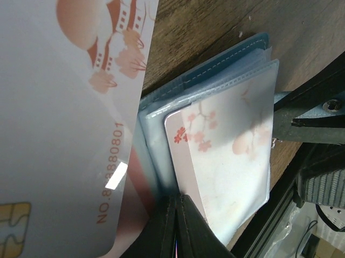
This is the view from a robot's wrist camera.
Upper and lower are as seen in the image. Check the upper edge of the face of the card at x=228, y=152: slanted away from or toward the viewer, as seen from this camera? toward
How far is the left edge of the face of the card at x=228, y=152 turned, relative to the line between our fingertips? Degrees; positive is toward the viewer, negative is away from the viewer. 33
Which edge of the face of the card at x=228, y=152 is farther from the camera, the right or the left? right
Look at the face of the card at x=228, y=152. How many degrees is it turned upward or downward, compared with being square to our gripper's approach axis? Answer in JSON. {"direction": "down", "degrees": 1}
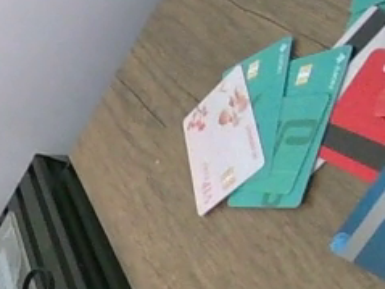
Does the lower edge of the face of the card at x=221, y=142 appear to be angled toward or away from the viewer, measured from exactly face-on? toward
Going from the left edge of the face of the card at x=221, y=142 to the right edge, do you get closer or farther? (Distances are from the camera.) closer
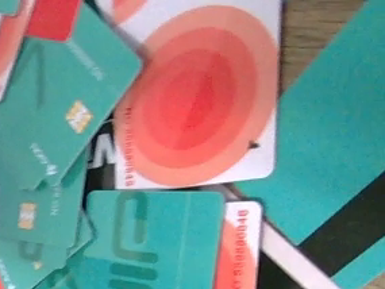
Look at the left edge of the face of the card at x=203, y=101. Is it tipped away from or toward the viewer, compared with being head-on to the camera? away
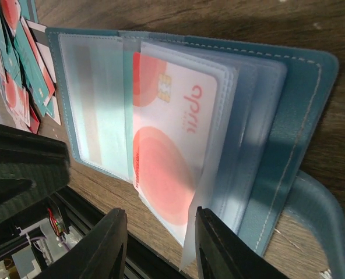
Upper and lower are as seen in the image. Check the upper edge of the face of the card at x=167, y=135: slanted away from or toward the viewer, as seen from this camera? toward
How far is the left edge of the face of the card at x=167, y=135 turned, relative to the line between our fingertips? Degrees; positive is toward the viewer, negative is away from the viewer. -49
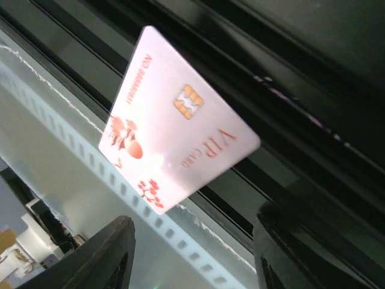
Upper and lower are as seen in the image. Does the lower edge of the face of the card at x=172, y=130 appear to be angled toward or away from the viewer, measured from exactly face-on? away
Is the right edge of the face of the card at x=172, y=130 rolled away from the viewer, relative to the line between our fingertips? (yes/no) no
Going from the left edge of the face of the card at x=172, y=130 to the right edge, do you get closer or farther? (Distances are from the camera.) closer
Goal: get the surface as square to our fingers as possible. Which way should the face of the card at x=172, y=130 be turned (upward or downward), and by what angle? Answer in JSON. {"turn": "up", "degrees": 11}
